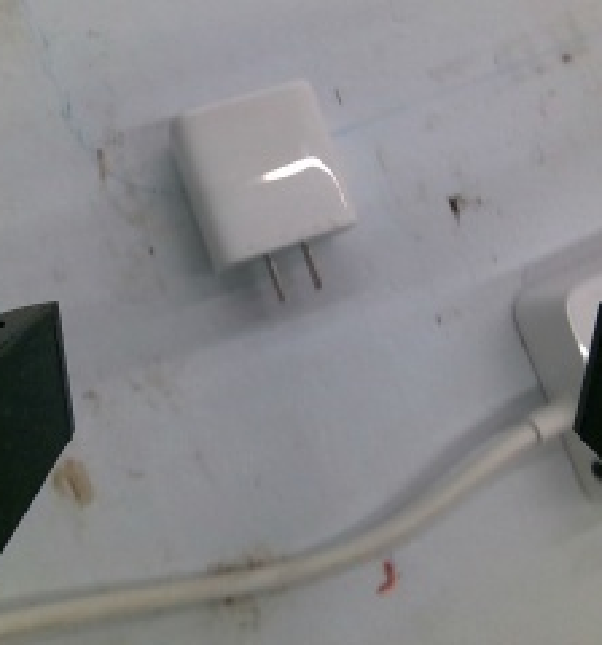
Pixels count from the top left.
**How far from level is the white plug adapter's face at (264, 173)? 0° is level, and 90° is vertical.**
3°

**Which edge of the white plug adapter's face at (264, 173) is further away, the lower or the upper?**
upper

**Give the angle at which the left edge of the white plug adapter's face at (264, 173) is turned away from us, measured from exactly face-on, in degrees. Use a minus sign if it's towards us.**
-7

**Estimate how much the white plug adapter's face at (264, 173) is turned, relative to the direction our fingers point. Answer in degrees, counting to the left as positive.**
-8

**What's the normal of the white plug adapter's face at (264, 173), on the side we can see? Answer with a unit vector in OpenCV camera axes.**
x=0.17, y=-0.07, z=-0.98

